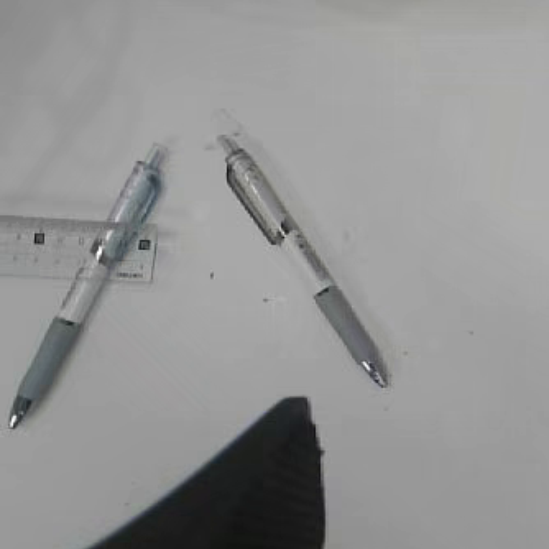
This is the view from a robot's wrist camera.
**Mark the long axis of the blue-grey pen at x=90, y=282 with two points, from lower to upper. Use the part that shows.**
x=11, y=428 and x=163, y=148

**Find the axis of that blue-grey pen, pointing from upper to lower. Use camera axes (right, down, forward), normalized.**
(-0.41, 0.90, -0.10)

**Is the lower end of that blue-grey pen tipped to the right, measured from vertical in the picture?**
no

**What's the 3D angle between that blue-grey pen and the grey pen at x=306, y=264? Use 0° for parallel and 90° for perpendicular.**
58°

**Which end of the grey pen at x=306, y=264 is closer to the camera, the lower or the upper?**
lower

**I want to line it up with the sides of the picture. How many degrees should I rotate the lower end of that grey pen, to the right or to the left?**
turn it 35° left

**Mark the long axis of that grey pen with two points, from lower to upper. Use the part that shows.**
x=389, y=384 and x=217, y=137

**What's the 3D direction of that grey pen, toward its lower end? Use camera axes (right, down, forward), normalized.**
(0.53, 0.81, -0.25)

